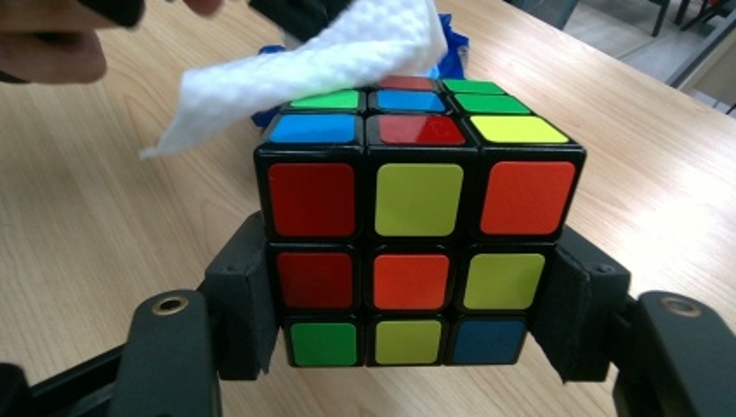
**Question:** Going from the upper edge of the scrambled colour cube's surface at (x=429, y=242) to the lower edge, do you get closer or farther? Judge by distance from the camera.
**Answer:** Farther.

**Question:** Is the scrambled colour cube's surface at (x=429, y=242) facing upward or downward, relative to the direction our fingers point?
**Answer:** Down.

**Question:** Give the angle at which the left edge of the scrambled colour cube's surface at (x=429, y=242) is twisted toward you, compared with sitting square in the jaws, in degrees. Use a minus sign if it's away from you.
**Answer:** 0

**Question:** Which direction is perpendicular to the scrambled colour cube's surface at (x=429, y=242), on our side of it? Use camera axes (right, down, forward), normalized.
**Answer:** (0.01, 0.46, -0.89)

